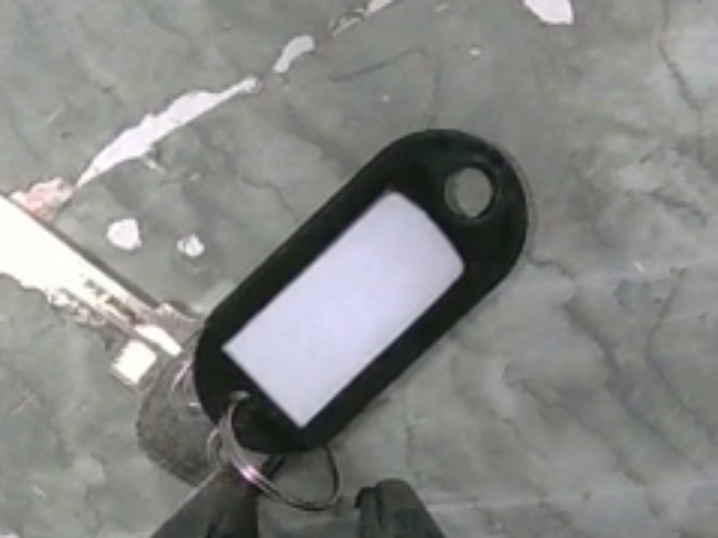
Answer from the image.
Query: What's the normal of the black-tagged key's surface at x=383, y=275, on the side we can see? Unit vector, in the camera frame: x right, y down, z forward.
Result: [0.00, 0.07, -1.00]
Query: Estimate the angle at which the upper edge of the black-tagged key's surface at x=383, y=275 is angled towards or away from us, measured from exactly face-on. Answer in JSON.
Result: {"direction": "towards", "degrees": 4}
